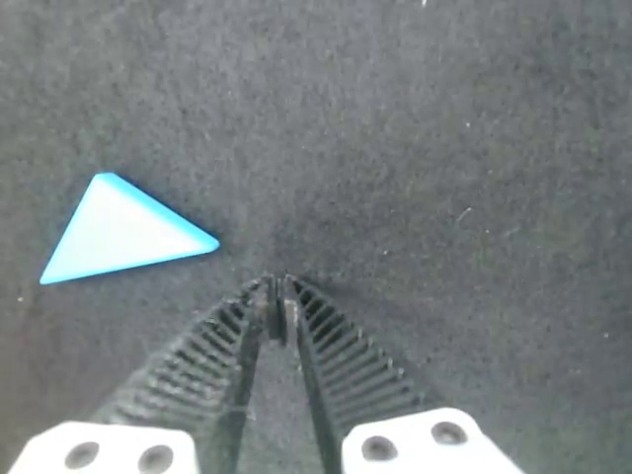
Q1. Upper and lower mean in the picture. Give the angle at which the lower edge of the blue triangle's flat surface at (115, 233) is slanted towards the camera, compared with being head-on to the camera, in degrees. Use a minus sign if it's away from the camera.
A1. -13

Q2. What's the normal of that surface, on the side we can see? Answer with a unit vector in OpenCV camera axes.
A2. [-0.03, 0.21, -0.98]

